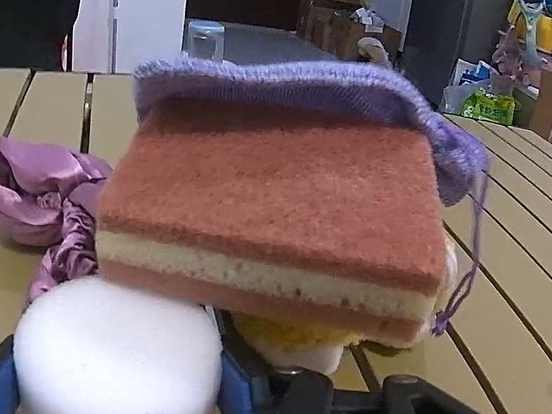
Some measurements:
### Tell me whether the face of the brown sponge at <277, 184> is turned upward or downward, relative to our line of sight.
Up.

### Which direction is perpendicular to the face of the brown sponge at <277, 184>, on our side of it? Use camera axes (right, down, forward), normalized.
x=0.09, y=-0.69, z=-0.72

